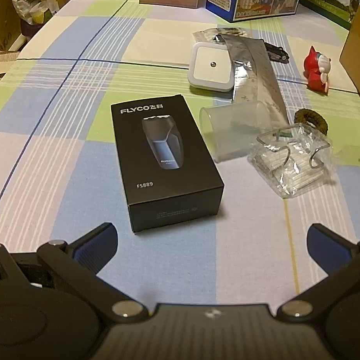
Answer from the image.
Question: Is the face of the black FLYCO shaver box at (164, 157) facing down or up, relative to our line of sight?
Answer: Up.

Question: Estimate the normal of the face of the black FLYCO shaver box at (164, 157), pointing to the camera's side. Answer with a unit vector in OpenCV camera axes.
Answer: x=0.05, y=-0.60, z=-0.80

